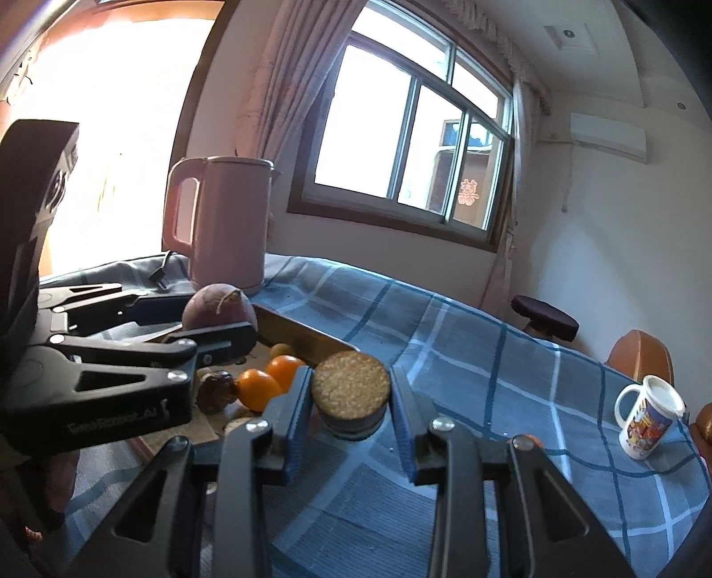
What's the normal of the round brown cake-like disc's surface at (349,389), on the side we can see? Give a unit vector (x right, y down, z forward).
[-0.04, -0.75, -0.66]

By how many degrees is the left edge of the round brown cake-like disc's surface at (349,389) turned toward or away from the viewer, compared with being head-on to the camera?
Away by 3°

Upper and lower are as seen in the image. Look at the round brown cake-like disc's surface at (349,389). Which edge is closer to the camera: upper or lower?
Lower

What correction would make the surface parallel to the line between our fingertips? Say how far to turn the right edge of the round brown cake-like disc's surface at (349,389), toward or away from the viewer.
Turn it away from the viewer by 4°

